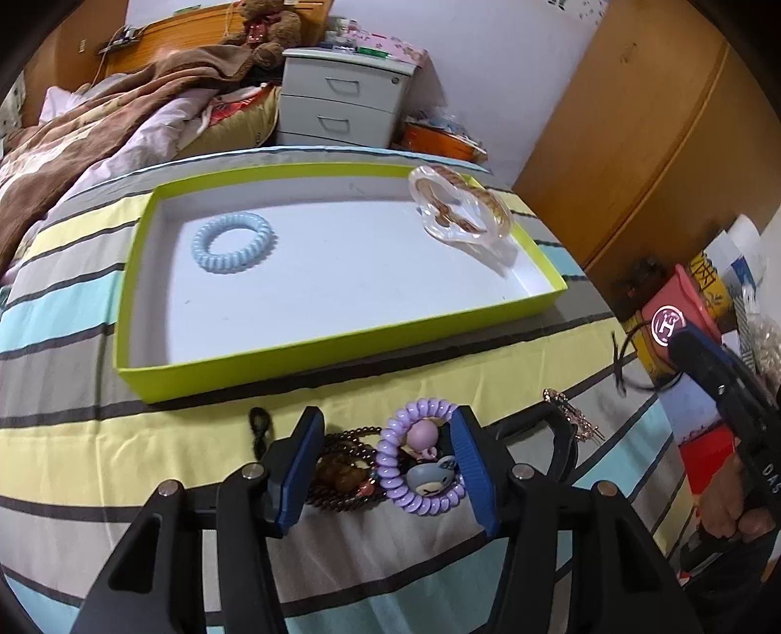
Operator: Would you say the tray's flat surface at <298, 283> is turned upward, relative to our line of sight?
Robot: yep
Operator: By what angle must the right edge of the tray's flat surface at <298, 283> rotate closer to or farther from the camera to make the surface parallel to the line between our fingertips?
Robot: turn it closer to the camera by 15°
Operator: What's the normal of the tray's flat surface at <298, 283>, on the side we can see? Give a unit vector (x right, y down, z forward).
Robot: (0.28, -0.57, -0.77)
